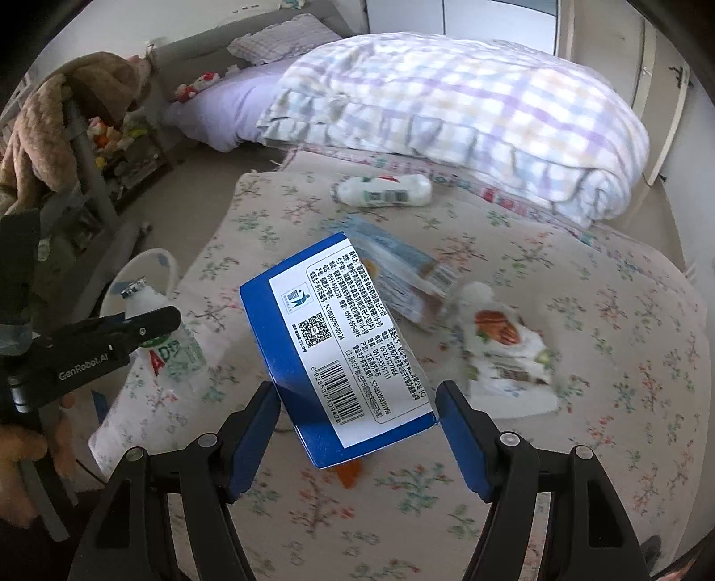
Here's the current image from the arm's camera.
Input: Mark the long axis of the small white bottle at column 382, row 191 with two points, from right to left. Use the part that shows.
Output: column 432, row 191 and column 332, row 195
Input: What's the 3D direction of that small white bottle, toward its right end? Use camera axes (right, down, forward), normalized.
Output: (0.99, -0.02, -0.16)
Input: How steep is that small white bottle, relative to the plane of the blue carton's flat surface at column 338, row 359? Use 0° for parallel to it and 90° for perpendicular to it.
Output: 1 degree
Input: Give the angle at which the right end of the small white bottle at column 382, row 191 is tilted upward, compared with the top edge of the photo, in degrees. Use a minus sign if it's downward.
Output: 2
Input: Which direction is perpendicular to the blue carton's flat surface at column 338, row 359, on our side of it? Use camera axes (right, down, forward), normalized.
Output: (-0.17, -0.21, -0.96)
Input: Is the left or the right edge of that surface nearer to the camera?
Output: right
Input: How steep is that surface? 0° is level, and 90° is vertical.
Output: 21 degrees
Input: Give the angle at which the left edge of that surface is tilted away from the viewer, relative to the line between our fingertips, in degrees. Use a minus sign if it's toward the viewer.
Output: 10
